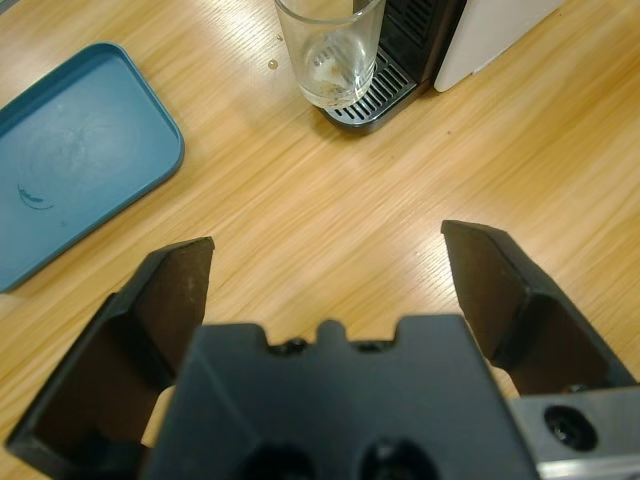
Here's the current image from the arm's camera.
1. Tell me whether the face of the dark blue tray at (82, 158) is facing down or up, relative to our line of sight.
Up.
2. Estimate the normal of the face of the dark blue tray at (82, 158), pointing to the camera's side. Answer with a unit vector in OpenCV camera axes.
(-0.06, -0.20, -0.98)
